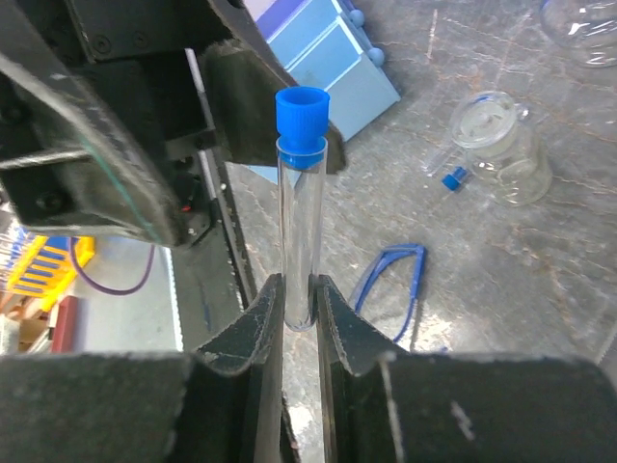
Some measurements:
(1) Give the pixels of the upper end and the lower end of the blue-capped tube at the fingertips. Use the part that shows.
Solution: (304,87) and (299,330)
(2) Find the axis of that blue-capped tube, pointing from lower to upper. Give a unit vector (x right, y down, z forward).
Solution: (0.03, -0.76, -0.64)
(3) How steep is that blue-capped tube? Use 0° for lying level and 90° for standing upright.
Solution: 43°
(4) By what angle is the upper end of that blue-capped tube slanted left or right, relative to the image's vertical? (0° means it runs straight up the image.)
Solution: Right by 1°
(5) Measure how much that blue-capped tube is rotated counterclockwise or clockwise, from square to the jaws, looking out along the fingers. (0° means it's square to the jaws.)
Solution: Clockwise by 2°
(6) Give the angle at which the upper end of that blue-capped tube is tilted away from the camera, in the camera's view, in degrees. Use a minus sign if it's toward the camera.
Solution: -41
